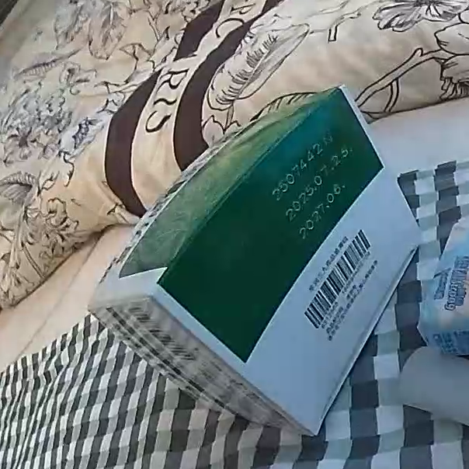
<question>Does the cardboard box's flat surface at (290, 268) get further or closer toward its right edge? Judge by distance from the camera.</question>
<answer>Further</answer>
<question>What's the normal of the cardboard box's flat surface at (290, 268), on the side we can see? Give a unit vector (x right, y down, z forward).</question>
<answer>x=0.50, y=-0.09, z=-0.86</answer>
